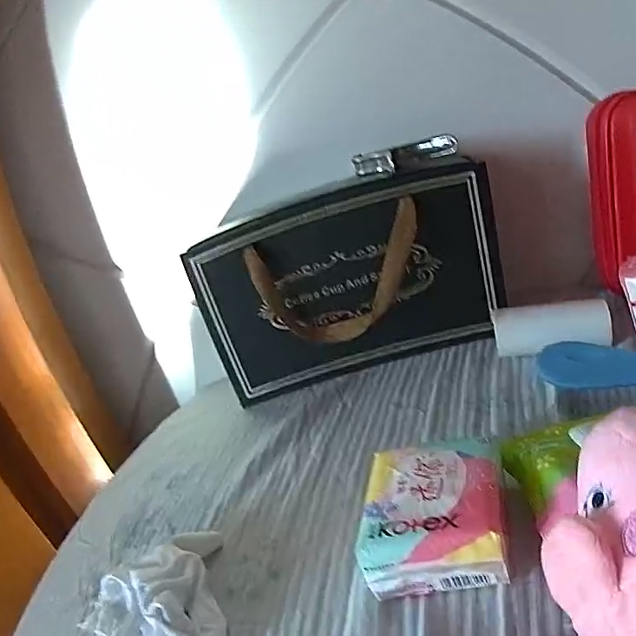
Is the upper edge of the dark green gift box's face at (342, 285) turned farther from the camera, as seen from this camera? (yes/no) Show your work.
Normal (right, down, forward): [-0.09, 0.32, -0.94]
Result: No.
